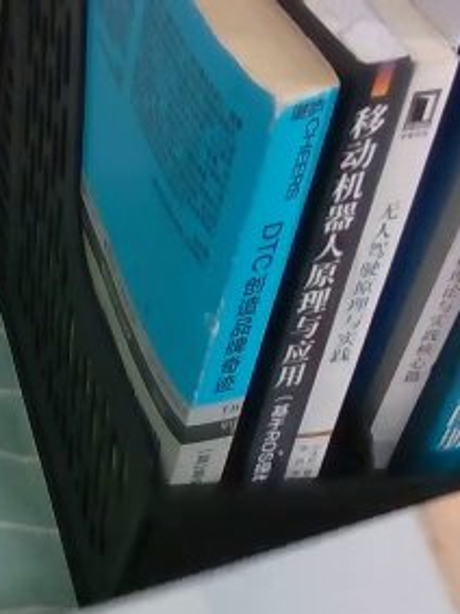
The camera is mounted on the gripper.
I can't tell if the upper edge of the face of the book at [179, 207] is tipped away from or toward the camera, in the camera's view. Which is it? Toward.
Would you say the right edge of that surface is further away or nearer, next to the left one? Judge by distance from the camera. Nearer.
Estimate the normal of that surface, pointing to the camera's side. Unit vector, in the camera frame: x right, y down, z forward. [-0.92, 0.11, -0.37]
